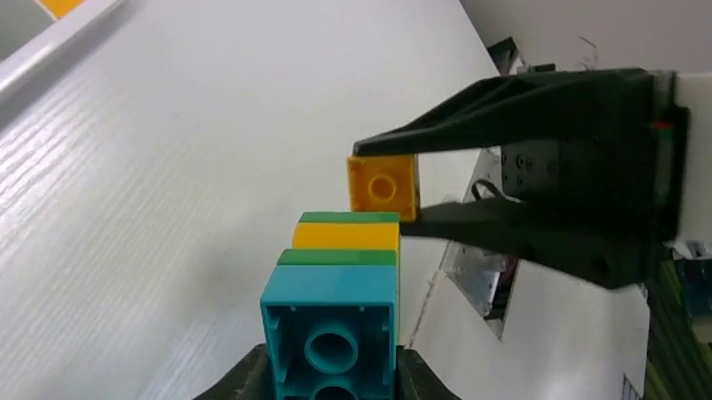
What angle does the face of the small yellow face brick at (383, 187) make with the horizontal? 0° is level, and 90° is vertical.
64 degrees
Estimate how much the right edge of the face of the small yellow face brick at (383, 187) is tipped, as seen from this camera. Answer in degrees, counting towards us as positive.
7
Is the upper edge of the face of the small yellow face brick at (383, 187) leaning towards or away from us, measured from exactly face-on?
Towards
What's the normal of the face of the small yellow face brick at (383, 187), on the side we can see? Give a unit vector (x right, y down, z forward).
x=-0.18, y=0.22, z=-0.96
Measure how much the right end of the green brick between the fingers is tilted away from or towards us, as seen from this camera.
Towards by 6 degrees
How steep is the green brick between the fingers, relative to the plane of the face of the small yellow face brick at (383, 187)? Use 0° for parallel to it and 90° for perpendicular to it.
6 degrees
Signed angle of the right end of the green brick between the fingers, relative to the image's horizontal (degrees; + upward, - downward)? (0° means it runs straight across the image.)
0
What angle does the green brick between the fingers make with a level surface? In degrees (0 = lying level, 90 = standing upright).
49 degrees
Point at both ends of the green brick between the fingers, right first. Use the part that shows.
(396, 257) and (277, 257)
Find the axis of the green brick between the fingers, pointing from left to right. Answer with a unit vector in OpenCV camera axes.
x=1.00, y=0.00, z=-0.07
